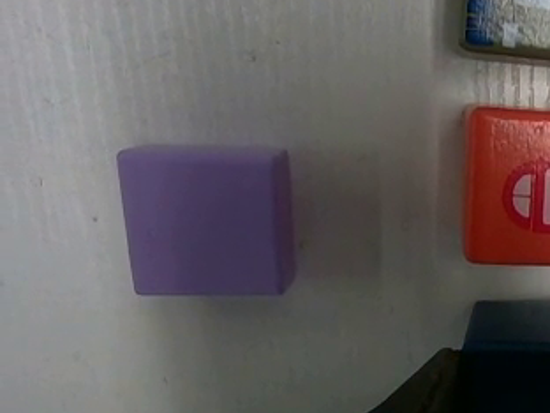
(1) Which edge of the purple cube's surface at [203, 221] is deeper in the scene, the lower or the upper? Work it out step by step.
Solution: Normal (right, down, forward): [-0.22, 0.15, -0.96]
Result: Lower
